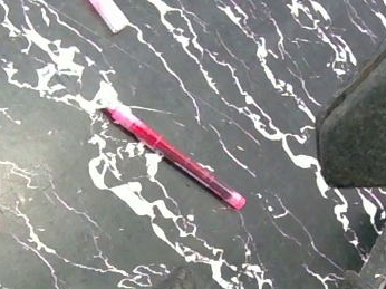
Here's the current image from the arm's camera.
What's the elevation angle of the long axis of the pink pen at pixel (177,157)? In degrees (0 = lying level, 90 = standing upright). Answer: 0°
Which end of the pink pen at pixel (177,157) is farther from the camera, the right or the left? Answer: right
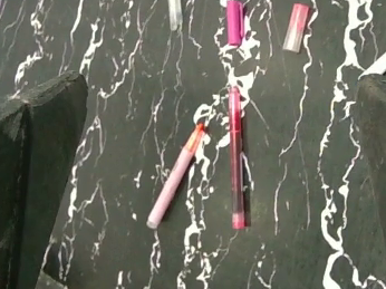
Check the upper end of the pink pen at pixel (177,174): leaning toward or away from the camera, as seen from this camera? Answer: toward
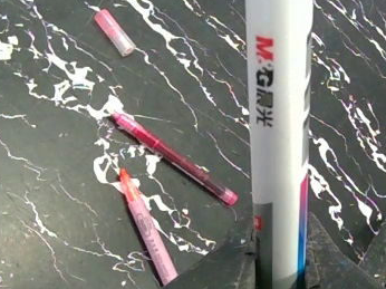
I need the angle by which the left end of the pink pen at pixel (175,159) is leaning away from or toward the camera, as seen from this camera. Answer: toward by 5°
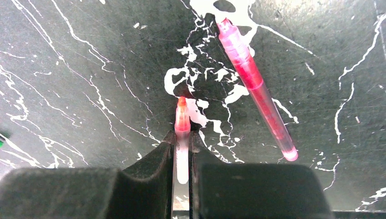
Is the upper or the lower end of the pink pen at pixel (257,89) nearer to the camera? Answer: upper
